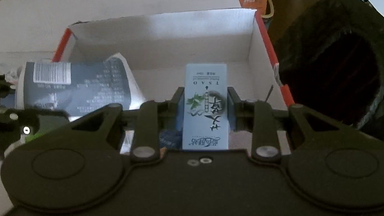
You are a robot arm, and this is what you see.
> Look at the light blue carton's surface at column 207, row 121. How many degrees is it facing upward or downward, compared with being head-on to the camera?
3° upward
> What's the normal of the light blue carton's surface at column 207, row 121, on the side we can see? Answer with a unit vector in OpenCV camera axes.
x=-0.05, y=-0.12, z=-0.99
